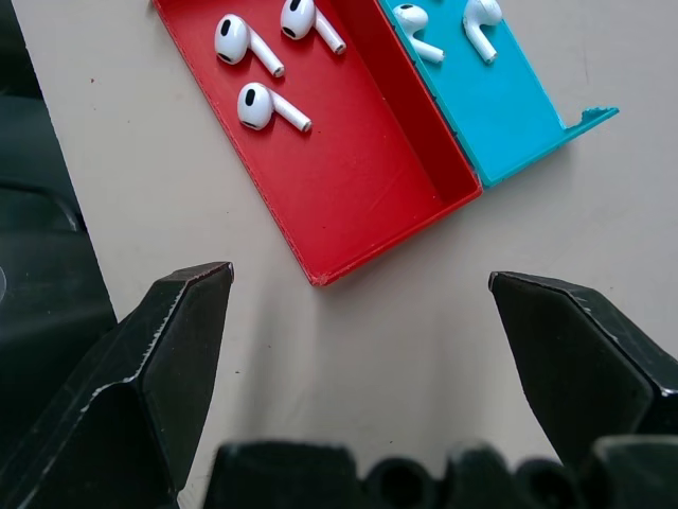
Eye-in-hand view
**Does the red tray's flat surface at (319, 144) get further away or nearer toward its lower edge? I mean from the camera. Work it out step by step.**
Normal (right, down, forward): x=0.16, y=-0.11, z=-0.98
Result: Nearer

